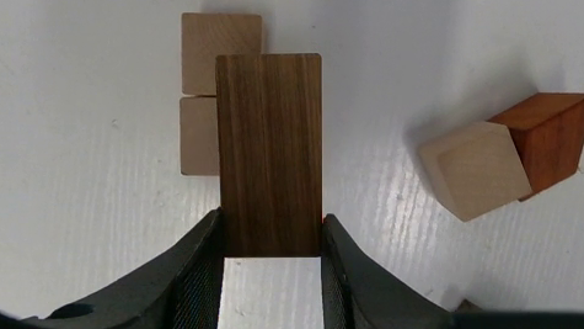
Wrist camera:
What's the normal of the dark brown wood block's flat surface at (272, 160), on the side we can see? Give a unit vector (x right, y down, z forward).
[0.04, 0.13, -0.99]
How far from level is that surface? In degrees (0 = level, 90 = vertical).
3°.
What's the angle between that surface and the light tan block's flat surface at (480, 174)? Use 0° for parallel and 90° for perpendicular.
4°.
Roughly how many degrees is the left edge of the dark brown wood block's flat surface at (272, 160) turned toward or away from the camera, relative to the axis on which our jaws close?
3° toward.
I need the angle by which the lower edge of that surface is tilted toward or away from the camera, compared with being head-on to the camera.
7° away.
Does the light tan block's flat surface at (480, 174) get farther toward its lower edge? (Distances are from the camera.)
Yes.
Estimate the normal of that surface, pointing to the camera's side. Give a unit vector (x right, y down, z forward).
[-0.03, 0.16, -0.99]
